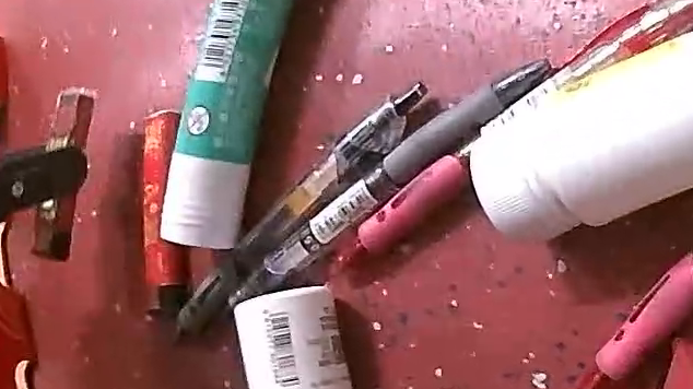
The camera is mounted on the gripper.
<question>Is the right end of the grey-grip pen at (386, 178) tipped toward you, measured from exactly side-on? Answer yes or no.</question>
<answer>Yes</answer>
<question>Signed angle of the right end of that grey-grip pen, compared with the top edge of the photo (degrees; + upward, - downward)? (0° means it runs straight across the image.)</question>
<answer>39</answer>
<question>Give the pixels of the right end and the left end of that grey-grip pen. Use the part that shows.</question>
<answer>(547, 60) and (237, 310)</answer>
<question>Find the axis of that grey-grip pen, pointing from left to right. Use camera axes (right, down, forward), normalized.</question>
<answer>[0.69, -0.56, -0.46]</answer>
